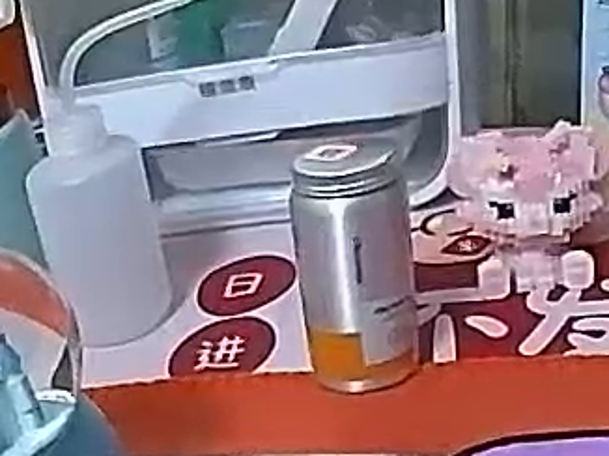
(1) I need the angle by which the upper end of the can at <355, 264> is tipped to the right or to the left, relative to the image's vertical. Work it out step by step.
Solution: Ends: upper <344, 138>; lower <368, 391>
Result: left by 5°
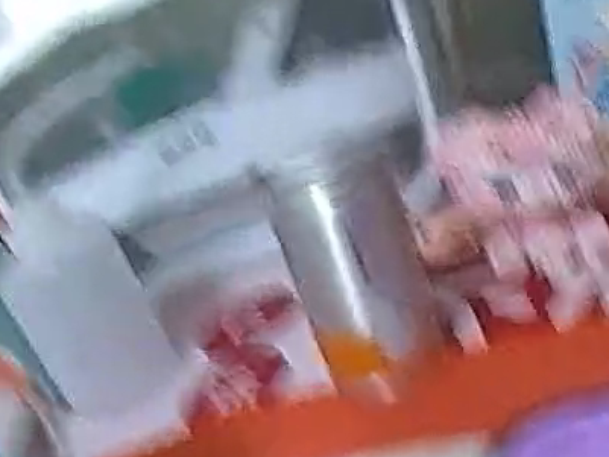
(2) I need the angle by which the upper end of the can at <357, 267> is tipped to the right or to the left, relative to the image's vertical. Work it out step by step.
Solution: Ends: upper <321, 147>; lower <394, 388>
Result: left by 17°
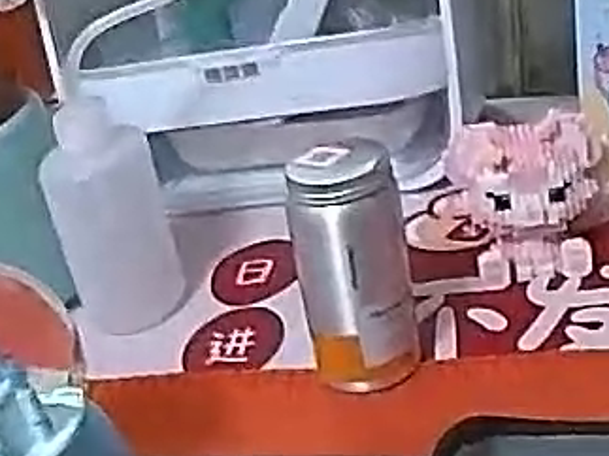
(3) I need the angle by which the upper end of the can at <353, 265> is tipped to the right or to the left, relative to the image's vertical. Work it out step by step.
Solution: Ends: upper <331, 140>; lower <377, 390>
Result: left by 10°
